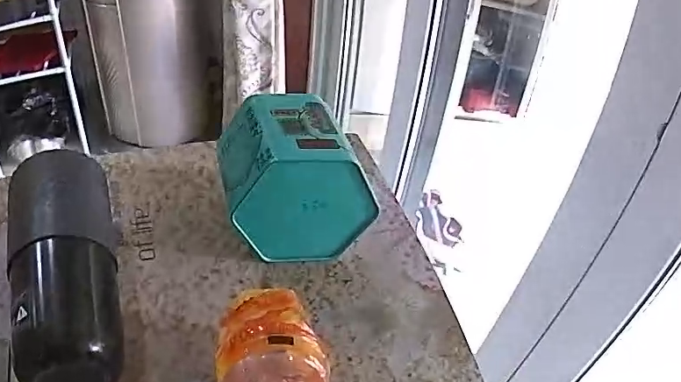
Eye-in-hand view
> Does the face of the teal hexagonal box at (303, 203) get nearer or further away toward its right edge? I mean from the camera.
further away
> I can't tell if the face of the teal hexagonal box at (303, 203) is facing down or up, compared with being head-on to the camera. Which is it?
down
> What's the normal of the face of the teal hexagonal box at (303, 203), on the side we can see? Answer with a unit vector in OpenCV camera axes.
x=0.28, y=0.64, z=-0.72
